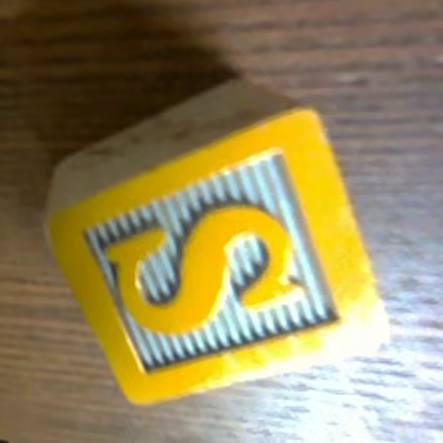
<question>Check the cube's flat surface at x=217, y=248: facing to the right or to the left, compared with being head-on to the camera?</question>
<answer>Right.</answer>
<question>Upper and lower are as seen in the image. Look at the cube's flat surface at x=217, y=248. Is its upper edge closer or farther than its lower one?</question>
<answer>Closer.</answer>
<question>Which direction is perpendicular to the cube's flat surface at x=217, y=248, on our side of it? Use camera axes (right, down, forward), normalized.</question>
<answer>[0.19, 0.34, -0.92]</answer>
